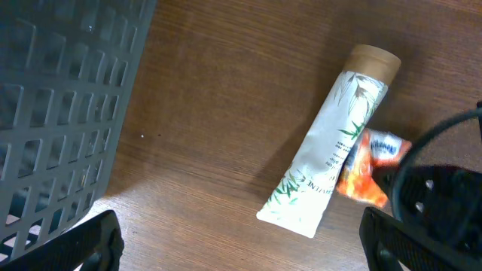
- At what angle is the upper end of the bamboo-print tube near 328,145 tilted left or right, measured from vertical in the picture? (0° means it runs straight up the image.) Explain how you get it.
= Ends: upper 378,48; lower 282,234
Result: 27° right
